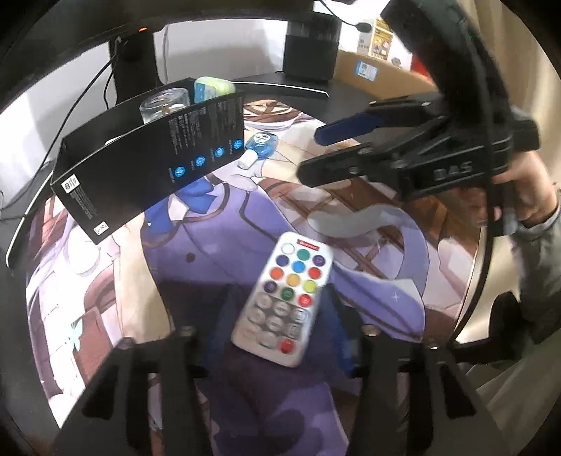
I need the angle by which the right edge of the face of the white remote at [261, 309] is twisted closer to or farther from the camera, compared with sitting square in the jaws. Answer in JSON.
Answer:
{"direction": "closer", "degrees": 2}
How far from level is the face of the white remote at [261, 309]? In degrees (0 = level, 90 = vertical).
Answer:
5°
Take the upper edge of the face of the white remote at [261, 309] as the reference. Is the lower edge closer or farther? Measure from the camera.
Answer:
Closer
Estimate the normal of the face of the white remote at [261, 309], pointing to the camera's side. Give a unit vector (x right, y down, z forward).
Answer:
x=-0.01, y=-0.59, z=-0.81
